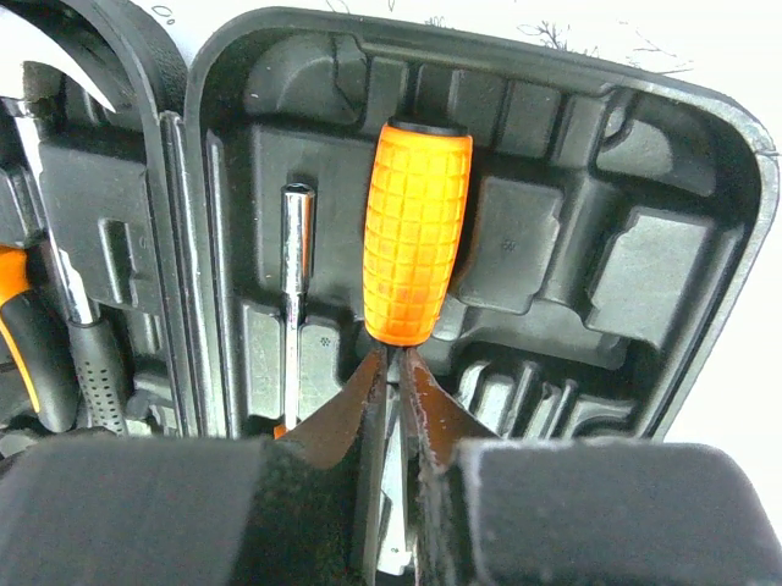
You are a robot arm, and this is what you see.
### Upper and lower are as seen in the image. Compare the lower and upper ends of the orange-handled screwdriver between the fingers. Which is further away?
Lower

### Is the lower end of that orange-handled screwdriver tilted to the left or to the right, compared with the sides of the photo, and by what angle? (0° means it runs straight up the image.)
Left by 7°

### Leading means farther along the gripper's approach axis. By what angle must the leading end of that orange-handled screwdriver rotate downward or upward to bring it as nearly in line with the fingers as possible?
Turn it down by 68°

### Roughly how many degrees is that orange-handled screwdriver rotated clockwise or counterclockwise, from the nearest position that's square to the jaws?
CW by 7°

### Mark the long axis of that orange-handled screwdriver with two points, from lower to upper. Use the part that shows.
(398,345) and (425,122)

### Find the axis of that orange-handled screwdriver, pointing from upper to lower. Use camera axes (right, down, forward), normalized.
(-0.10, 0.89, 0.45)

